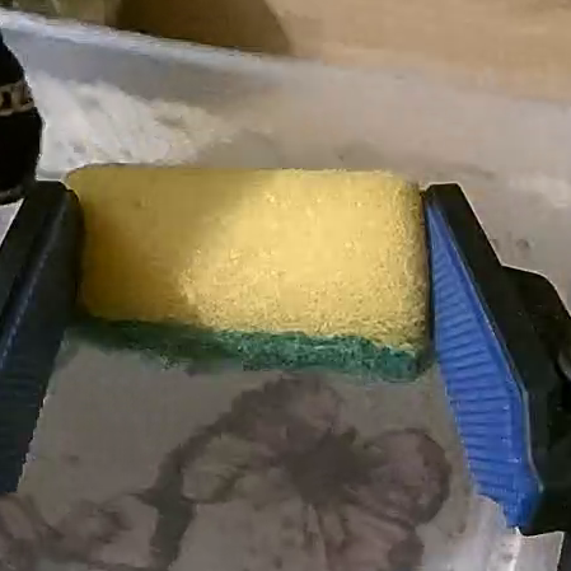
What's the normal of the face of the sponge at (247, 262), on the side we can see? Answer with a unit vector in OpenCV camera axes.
x=-0.04, y=-0.29, z=-0.96

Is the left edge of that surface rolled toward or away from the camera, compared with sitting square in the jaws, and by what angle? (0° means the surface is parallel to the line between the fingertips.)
5° away from the camera

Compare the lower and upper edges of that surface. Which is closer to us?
the lower edge

